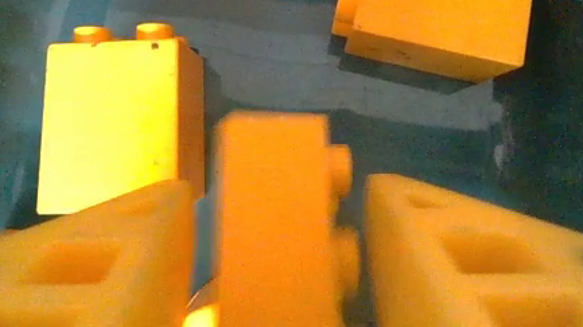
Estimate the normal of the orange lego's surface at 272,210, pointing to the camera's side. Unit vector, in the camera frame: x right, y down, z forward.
[-0.01, -0.20, -0.98]
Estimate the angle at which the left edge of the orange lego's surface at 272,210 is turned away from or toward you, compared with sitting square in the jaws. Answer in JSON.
{"direction": "away", "degrees": 2}
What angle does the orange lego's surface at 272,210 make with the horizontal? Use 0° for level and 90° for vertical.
16 degrees
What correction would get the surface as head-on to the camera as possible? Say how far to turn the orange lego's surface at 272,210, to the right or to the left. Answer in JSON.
{"turn": "right", "degrees": 3}
